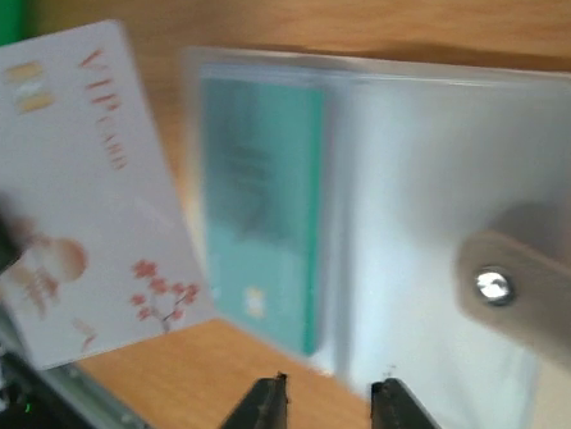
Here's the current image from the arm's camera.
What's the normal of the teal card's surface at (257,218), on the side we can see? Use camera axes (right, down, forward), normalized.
x=-0.70, y=0.20, z=-0.68

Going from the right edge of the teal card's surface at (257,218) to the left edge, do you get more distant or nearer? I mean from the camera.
more distant

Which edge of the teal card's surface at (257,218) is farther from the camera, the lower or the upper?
the lower edge

